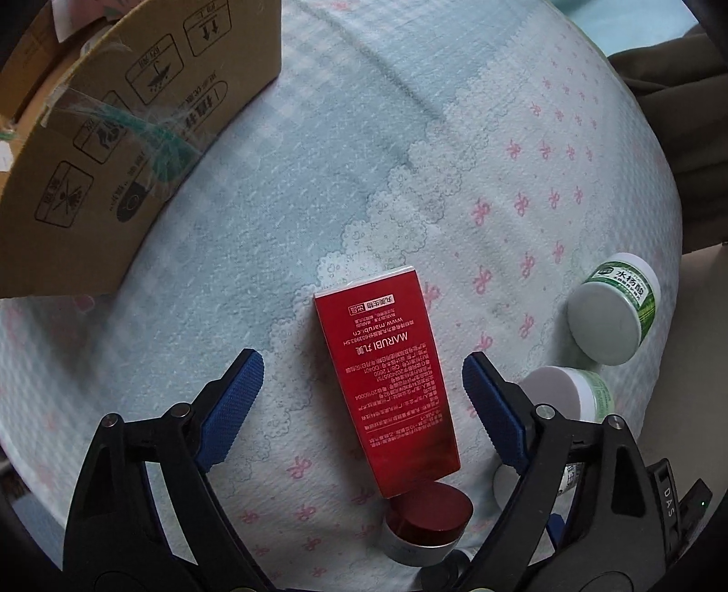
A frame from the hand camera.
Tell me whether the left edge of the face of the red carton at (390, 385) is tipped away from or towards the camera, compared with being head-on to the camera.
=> Towards the camera.
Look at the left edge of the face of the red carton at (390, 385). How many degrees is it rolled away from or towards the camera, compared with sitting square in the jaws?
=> 8 deg towards the camera.
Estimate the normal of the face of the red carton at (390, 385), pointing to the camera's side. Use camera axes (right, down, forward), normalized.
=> (0.15, 0.04, -0.99)
